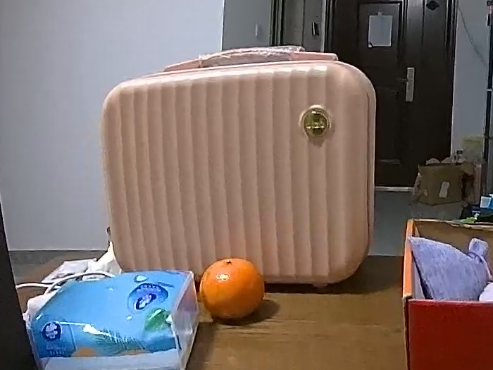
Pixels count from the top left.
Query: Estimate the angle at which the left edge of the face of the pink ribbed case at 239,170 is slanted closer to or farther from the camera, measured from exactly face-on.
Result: 19° farther from the camera.
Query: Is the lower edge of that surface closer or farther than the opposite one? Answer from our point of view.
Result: Farther.
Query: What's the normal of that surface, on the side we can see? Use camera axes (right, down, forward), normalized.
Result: [-0.31, 0.18, -0.93]
